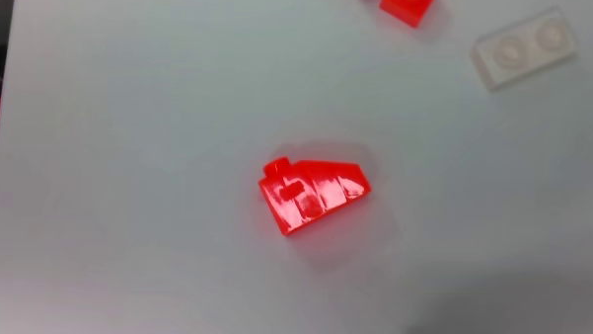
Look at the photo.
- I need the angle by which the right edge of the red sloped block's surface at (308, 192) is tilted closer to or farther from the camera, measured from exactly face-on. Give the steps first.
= Normal (right, down, forward): [-0.01, -0.23, -0.97]
Result: farther from the camera by 1°
